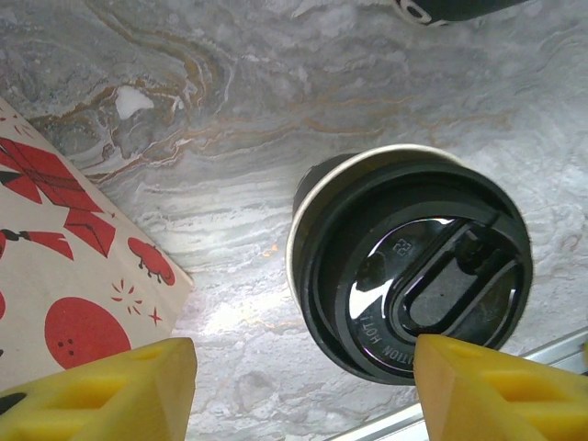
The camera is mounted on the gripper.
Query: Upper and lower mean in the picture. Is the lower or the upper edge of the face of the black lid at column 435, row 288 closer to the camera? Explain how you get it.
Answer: Normal (right, down, forward): [0.03, 0.26, -0.97]
Result: The upper edge
